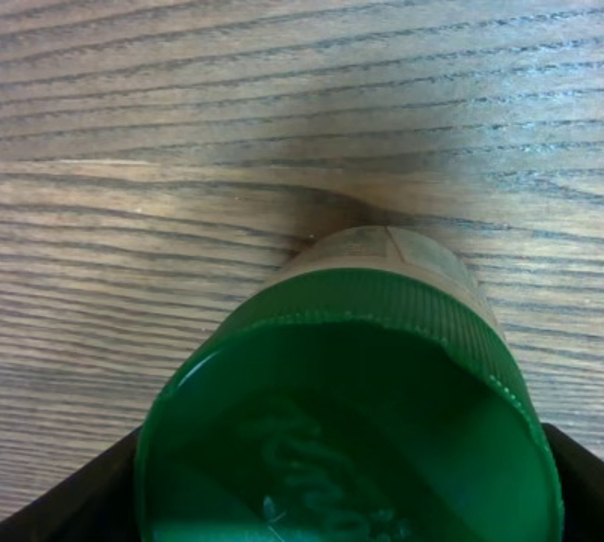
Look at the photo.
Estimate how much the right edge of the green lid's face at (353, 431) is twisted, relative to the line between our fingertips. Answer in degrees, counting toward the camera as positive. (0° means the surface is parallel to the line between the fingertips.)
3
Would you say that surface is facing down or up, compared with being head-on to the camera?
Down.
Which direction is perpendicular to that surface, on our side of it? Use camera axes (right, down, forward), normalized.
x=-0.18, y=0.13, z=-0.98
